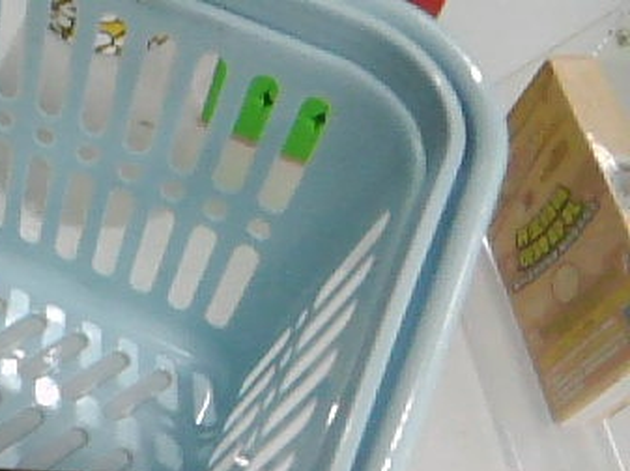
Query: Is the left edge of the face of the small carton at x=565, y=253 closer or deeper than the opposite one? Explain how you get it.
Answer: Normal (right, down, forward): (-0.92, -0.02, -0.39)
Result: deeper
